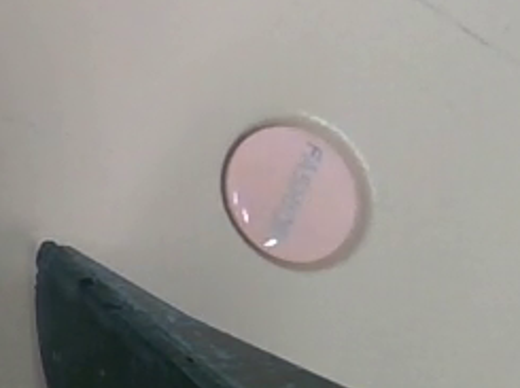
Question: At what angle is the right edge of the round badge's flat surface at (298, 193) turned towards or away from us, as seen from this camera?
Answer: away from us by 36°

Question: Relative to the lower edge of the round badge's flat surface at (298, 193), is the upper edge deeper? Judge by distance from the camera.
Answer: yep

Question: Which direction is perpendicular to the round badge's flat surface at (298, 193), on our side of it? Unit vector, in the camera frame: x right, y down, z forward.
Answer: x=0.55, y=-0.19, z=-0.81

